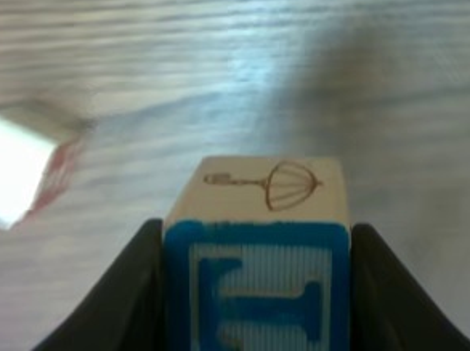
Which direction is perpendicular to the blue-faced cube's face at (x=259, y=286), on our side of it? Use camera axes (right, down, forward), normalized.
[-0.11, 0.36, -0.93]
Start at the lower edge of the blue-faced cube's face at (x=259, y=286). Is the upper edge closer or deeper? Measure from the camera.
closer
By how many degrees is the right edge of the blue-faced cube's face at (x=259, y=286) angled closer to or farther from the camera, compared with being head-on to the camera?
5° closer to the camera
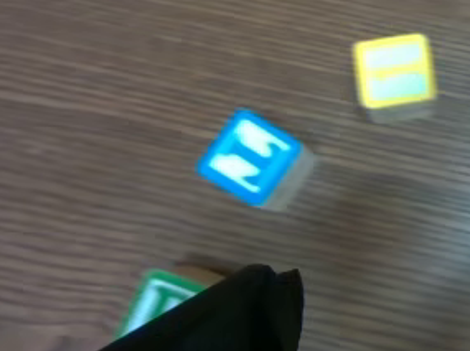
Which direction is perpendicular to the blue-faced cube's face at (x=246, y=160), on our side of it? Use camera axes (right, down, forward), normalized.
[-0.33, -0.13, -0.93]
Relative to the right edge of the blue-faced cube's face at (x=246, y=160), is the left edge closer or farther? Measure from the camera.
farther
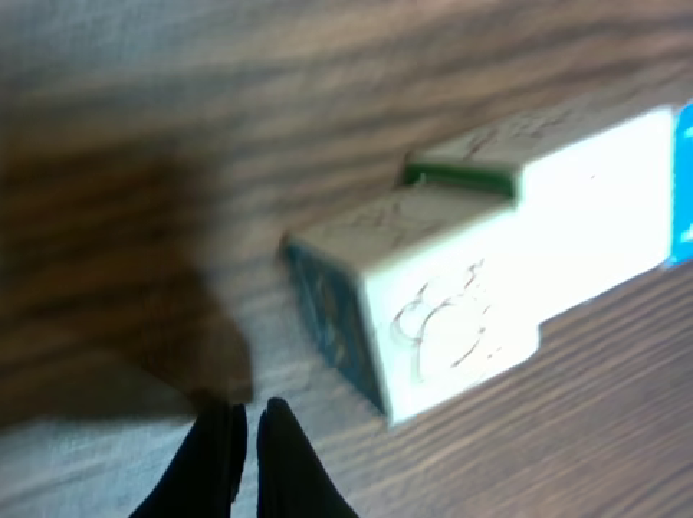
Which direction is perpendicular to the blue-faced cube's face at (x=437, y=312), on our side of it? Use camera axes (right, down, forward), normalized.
[0.48, 0.20, -0.86]
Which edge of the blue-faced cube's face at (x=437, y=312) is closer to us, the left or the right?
the left edge
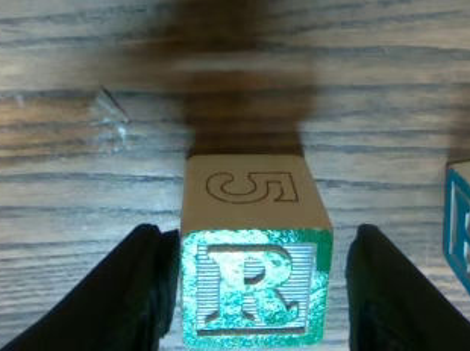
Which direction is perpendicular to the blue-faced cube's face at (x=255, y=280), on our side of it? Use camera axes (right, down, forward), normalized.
[0.08, 0.39, -0.92]
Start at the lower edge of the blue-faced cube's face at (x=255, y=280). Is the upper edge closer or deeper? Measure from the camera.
closer
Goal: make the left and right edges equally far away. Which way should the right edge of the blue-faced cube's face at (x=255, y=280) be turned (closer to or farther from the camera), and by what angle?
turn it 8° closer to the camera
